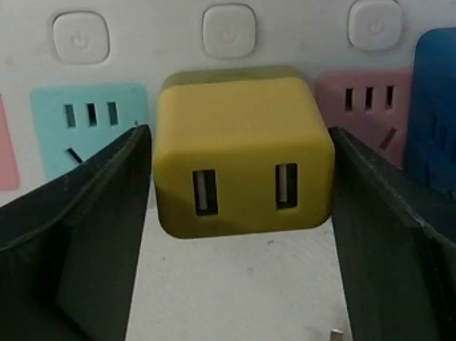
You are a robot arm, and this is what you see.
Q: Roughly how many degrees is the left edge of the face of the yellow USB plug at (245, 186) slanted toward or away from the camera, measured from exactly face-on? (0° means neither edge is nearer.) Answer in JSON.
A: {"direction": "toward", "degrees": 6}
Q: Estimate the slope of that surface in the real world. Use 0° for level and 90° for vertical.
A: 32 degrees
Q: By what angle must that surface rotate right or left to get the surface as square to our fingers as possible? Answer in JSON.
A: {"turn": "left", "degrees": 6}
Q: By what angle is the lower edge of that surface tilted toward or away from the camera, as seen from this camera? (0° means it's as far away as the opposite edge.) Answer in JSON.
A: {"direction": "away", "degrees": 32}
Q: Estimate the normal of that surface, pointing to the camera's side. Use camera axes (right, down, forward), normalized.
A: [0.06, 0.51, -0.86]
